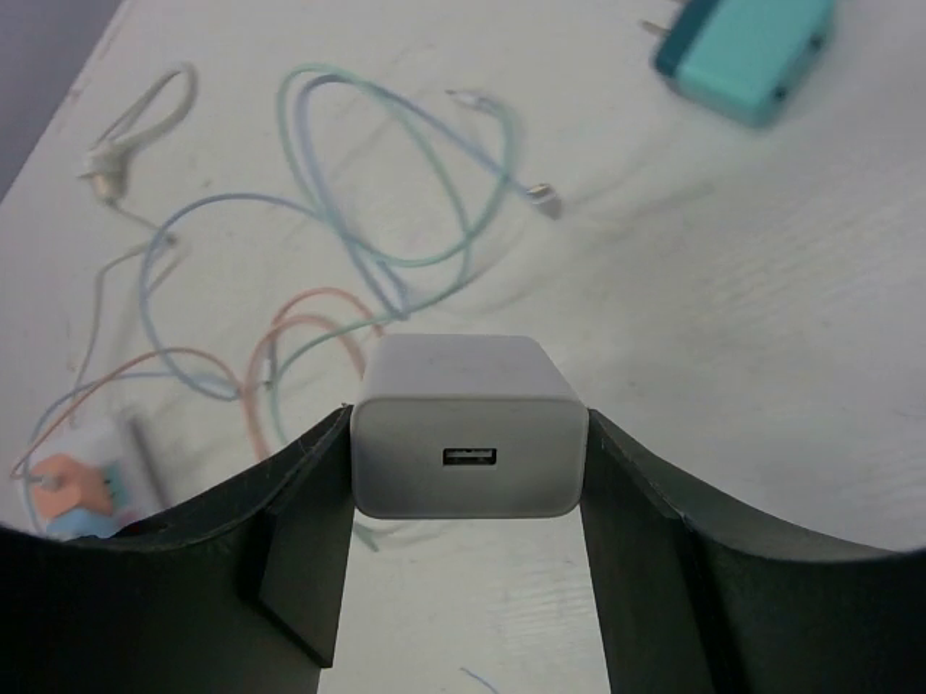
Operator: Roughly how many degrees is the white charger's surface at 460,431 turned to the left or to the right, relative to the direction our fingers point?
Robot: 1 degree right
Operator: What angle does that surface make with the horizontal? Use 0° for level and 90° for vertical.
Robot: 35 degrees
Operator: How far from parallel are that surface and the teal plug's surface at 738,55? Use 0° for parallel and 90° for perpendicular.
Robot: 30 degrees
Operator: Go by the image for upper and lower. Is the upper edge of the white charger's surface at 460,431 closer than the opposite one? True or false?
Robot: true
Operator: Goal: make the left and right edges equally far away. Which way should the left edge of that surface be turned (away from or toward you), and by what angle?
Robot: turn it 1 degree toward me
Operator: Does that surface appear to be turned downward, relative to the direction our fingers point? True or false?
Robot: false
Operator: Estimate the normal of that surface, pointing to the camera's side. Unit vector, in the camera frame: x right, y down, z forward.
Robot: x=-0.01, y=0.11, z=-0.99
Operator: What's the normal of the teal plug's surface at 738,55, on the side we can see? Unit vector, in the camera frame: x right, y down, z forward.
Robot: x=-0.51, y=0.05, z=-0.86
